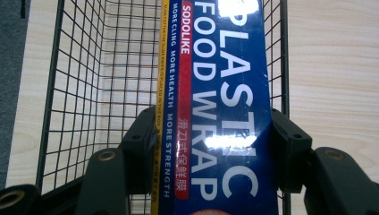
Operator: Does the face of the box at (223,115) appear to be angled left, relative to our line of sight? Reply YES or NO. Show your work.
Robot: Normal (right, down, forward): x=0.09, y=-0.25, z=-0.97
Result: NO
